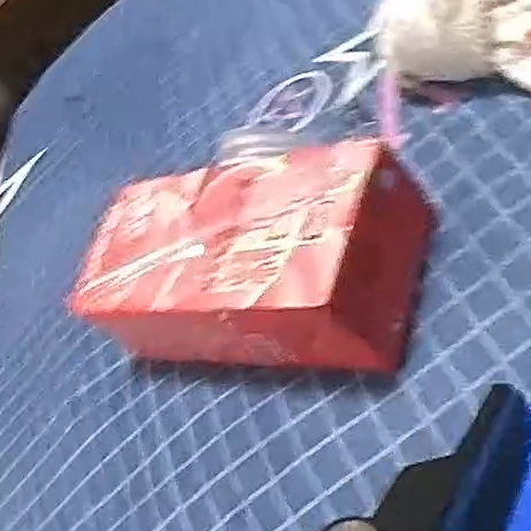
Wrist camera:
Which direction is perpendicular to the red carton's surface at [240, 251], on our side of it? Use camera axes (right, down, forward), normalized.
(-0.63, -0.47, -0.62)
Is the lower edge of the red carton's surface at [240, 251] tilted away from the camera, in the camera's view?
No.
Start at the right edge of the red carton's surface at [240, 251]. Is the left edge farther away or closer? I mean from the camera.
Farther away.
